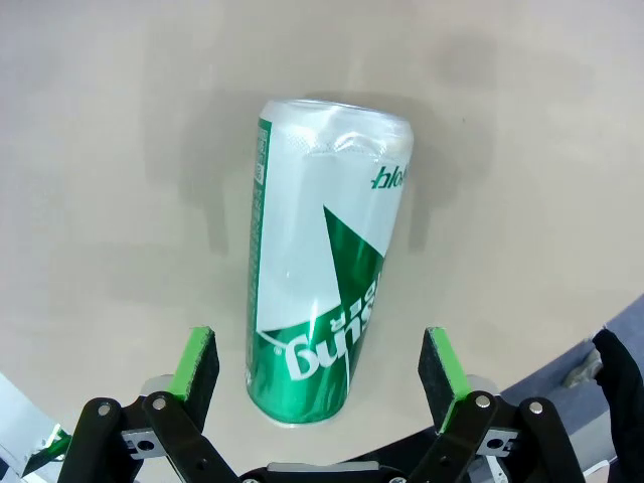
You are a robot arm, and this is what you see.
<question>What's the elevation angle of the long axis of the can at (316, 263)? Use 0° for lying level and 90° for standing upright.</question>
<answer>3°</answer>
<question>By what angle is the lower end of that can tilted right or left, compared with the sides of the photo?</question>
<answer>left by 6°</answer>
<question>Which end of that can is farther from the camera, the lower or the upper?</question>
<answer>lower</answer>
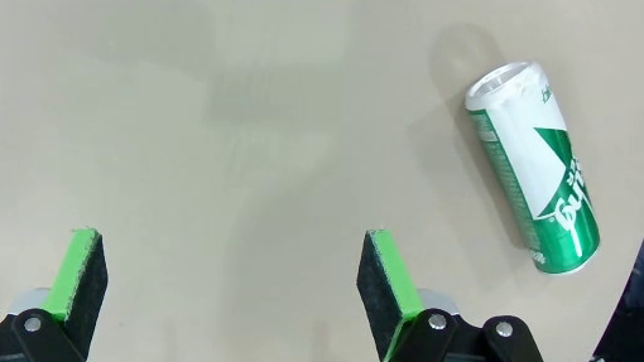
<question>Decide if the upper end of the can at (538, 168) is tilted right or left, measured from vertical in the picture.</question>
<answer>left</answer>
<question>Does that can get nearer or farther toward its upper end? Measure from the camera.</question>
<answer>nearer</answer>
